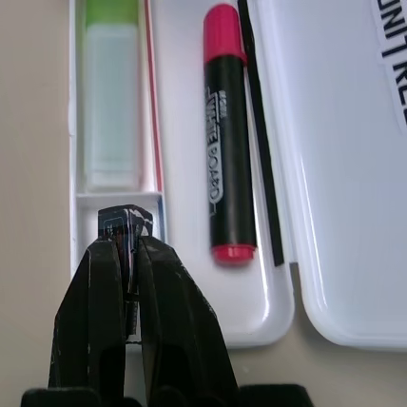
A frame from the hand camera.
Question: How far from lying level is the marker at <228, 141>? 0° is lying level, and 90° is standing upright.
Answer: 0°

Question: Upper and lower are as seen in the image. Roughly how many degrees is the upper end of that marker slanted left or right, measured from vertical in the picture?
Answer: Left by 3°

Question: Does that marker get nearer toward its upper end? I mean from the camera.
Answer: No

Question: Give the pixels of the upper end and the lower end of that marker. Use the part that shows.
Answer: <220, 4> and <234, 264>

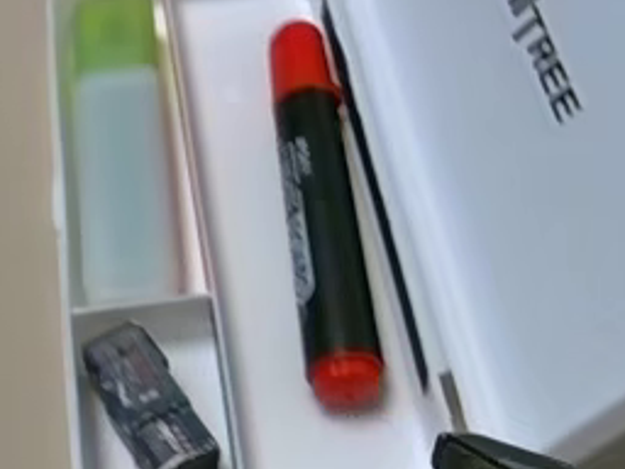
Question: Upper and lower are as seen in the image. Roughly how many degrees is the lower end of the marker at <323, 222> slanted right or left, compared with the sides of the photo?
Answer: Right by 9°

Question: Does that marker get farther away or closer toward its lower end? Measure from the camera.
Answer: Closer

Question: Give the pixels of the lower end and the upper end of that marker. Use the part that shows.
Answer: <351, 411> and <292, 23>

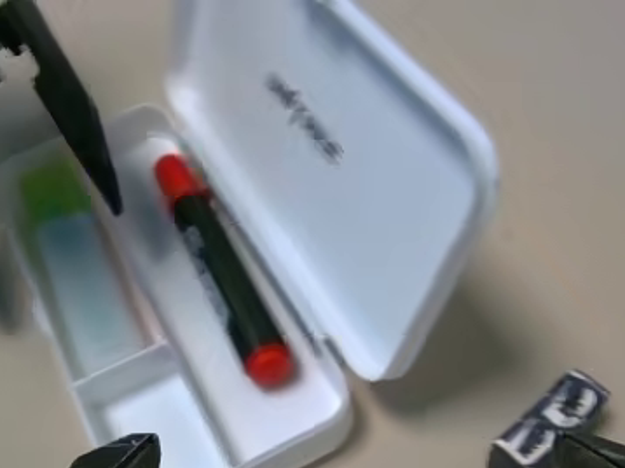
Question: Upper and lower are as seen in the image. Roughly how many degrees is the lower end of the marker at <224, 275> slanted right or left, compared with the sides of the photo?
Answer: Right by 26°

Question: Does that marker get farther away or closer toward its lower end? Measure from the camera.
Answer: Closer

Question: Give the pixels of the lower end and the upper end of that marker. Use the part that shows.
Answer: <278, 385> and <165, 155>

